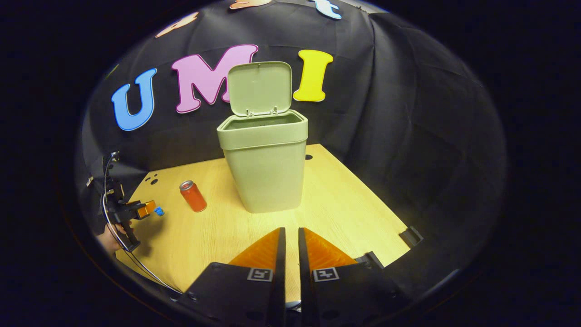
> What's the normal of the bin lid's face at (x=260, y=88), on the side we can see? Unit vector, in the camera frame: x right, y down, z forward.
(0.25, 0.51, -0.82)
